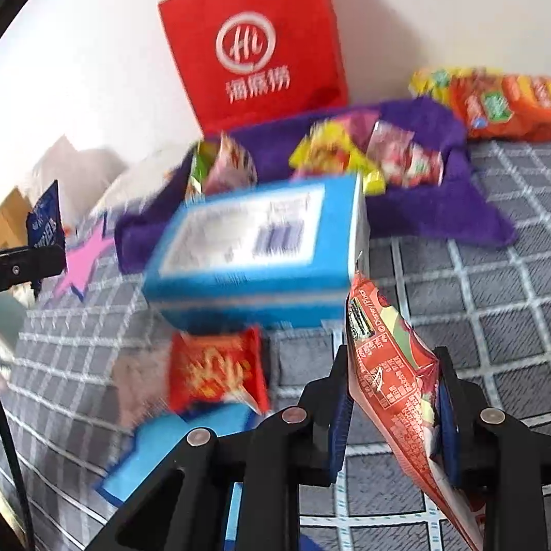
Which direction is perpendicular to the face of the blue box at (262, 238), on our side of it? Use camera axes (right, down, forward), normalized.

x=-0.37, y=-0.59, z=-0.72

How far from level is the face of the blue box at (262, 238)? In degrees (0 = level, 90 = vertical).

5 deg.

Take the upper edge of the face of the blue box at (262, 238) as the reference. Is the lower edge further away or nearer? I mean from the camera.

Nearer.

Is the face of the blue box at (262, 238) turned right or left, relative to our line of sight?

Left.

